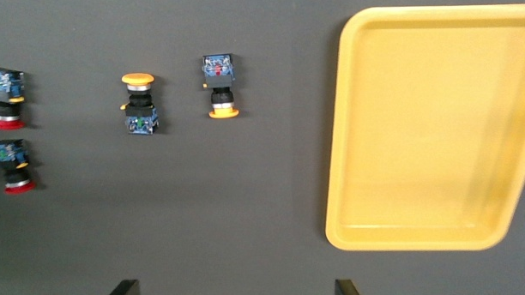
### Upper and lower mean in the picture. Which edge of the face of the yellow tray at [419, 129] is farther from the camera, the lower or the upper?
Lower.

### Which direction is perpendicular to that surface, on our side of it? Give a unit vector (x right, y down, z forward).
(0.00, 0.34, -0.94)

